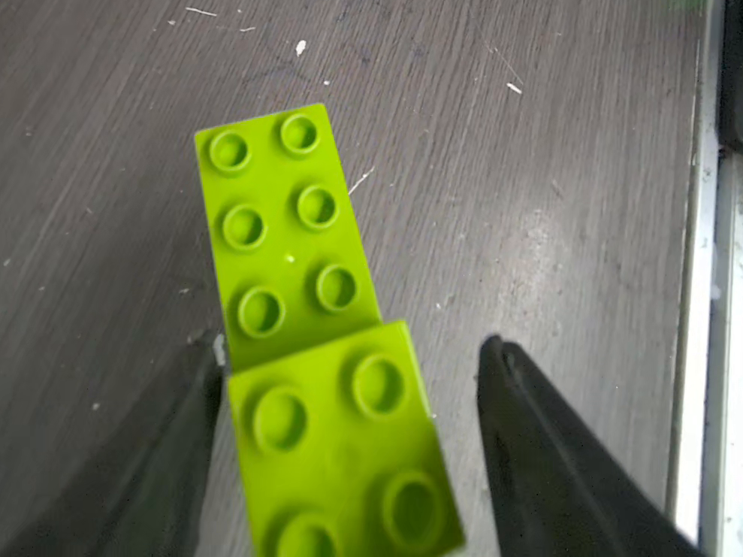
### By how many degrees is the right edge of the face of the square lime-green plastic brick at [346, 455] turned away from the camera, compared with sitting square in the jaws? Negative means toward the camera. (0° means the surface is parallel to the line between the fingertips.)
1

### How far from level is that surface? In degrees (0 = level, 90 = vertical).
4°

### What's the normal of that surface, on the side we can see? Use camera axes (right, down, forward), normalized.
[0.08, -0.09, -0.99]

